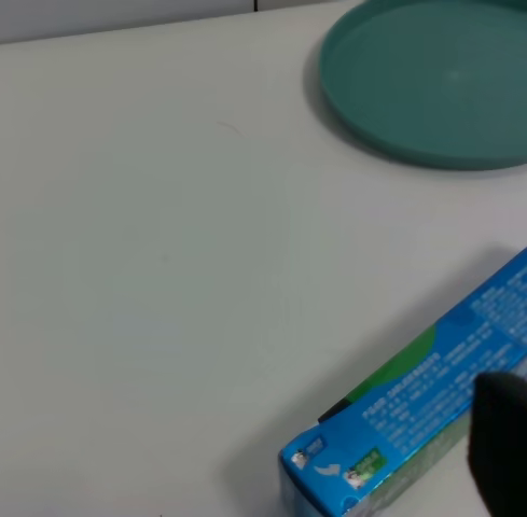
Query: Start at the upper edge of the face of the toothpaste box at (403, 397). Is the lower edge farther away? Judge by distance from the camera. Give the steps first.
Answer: Normal (right, down, forward): (0.00, -0.59, -0.81)
Result: no
